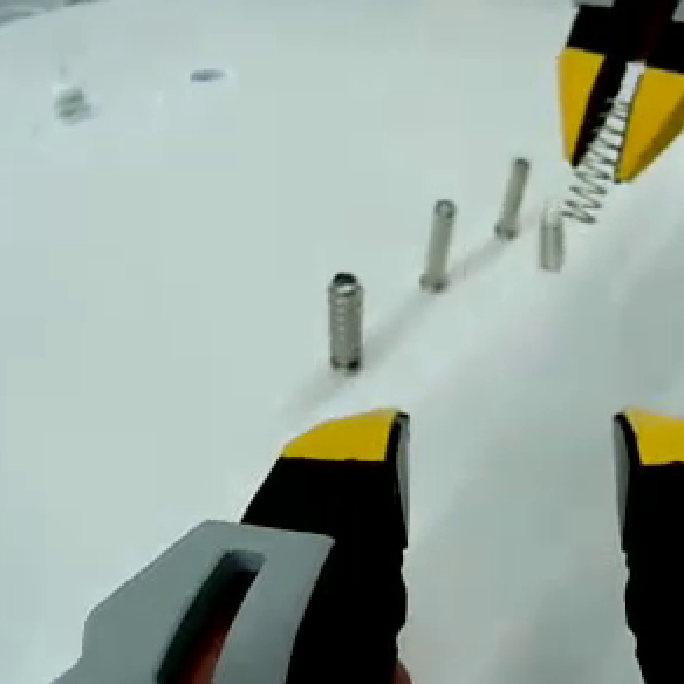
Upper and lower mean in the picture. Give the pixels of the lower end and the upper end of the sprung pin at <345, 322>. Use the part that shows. <346, 371> and <345, 272>
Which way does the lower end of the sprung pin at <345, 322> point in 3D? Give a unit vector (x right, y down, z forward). (0.00, 0.64, 0.77)
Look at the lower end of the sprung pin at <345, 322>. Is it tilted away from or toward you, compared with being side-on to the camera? Away
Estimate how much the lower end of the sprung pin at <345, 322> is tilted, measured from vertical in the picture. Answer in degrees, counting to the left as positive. 0
